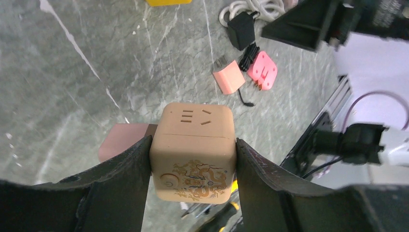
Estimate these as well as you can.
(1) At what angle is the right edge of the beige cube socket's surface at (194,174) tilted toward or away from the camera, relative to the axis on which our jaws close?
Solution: toward by 3°
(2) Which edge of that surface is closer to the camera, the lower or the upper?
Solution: upper
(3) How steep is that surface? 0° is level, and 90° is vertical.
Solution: 47°
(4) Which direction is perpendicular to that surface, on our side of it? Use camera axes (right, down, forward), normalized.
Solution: (-0.05, 0.48, -0.87)
